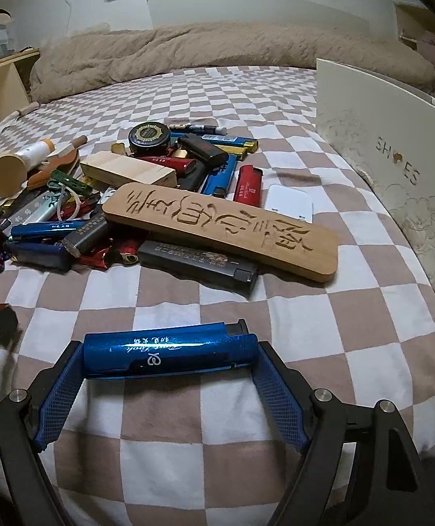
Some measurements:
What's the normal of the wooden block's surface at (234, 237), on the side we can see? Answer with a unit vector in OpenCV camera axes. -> [0.04, -0.62, -0.78]
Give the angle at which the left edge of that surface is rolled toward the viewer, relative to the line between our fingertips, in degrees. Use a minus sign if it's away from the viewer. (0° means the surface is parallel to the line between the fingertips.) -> -6
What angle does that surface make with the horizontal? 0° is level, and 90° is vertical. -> 4°.
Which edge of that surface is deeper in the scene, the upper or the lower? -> The upper edge.
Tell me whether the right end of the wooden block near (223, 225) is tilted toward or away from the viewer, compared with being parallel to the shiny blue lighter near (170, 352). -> Toward the viewer.
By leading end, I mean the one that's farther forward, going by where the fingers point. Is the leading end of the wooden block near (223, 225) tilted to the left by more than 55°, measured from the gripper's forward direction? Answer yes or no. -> Yes.
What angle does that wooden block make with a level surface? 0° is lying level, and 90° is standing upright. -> 4°.
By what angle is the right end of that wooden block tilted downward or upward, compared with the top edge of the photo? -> 15° downward.
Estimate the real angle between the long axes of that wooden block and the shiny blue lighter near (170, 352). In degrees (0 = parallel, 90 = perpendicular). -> 31°.
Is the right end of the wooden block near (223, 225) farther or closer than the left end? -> Closer.
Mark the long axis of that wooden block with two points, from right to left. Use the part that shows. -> (338, 262) and (104, 199)
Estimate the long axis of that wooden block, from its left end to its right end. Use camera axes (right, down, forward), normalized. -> [0.94, 0.29, -0.18]
